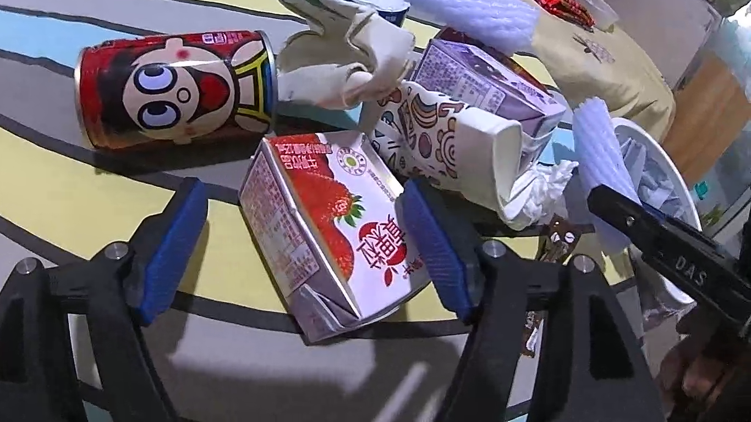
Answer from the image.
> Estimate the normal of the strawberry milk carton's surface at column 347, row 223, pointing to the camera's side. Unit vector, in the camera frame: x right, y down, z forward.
(0.39, -0.43, -0.82)
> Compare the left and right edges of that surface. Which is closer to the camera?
Left
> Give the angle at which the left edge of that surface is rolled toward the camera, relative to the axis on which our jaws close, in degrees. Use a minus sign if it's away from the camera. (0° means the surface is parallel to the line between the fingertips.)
13
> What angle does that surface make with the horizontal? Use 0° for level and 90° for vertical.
2 degrees
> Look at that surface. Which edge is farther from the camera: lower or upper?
Upper
